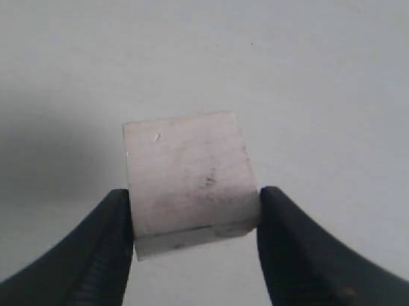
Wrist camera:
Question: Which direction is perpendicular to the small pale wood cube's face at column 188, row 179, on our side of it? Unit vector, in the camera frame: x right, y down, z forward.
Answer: x=0.10, y=-0.42, z=-0.90

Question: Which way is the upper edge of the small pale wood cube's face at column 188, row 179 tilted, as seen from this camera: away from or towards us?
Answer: Away

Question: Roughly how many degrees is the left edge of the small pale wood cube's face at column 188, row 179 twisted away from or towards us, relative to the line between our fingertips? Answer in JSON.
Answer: {"direction": "towards", "degrees": 2}

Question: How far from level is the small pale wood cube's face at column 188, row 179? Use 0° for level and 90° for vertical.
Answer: 7°

